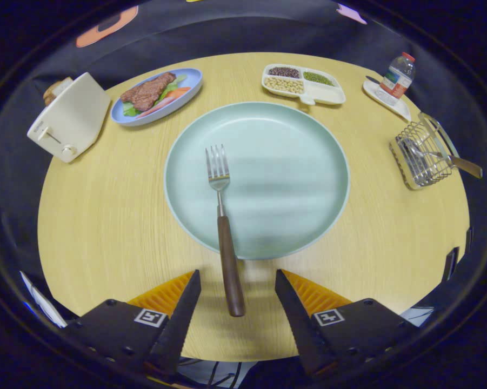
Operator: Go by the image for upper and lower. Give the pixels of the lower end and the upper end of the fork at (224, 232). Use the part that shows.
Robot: (238, 316) and (215, 145)
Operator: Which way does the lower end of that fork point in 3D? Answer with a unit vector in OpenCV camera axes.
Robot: [0.15, 0.79, -0.60]
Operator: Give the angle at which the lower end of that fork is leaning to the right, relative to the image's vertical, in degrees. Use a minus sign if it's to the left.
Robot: 8
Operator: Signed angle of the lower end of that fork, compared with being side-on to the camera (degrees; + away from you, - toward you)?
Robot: -34
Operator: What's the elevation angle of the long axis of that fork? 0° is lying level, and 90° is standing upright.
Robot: 19°
